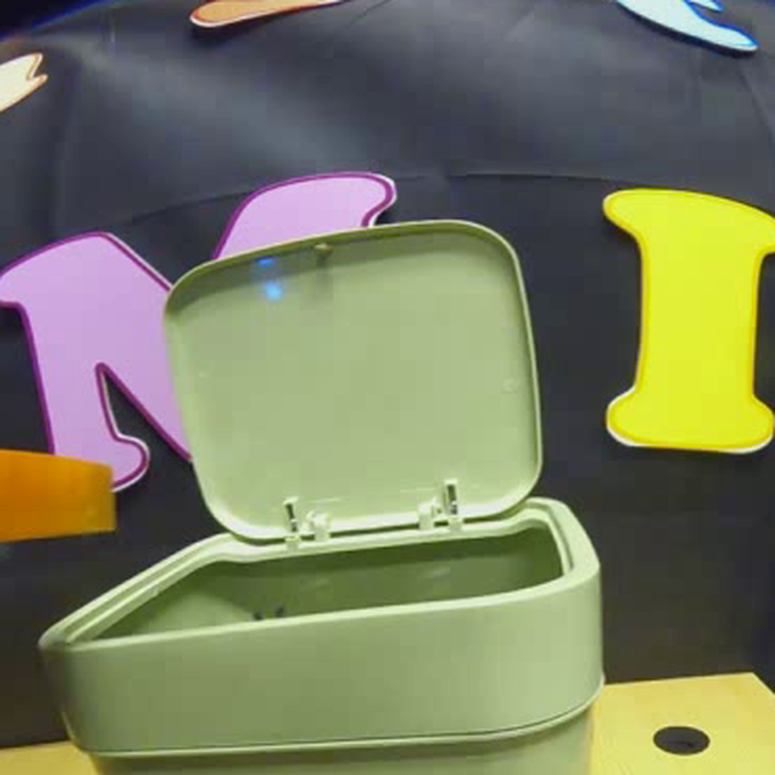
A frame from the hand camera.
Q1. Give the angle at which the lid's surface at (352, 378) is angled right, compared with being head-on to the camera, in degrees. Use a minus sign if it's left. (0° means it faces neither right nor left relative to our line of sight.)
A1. -11

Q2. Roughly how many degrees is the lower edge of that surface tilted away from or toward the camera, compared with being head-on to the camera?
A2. 1° toward the camera

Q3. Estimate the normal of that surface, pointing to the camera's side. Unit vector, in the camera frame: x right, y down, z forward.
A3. [-0.15, -0.01, -0.99]

